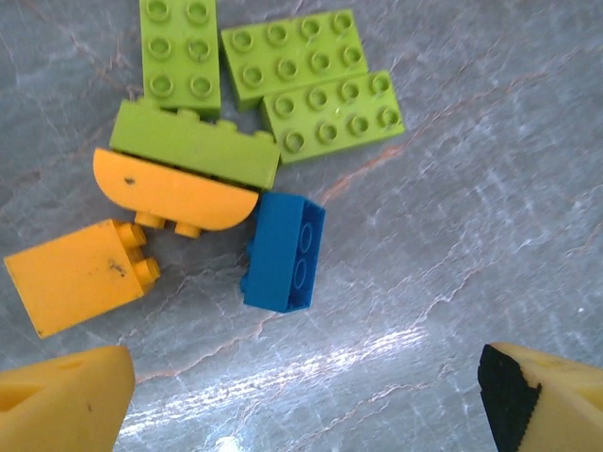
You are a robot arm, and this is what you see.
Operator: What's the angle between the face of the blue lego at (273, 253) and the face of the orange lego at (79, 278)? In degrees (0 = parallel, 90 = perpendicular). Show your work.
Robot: Normal (right, down, forward): (-0.18, -0.09, -0.98)
Other normal: (0.24, -0.03, -0.97)
Result: 24 degrees.
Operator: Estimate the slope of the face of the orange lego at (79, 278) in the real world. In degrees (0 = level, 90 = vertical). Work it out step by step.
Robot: Normal (right, down, forward): (0.24, -0.03, -0.97)
Up: (0.23, -0.03, -0.97)
Result: 0 degrees.
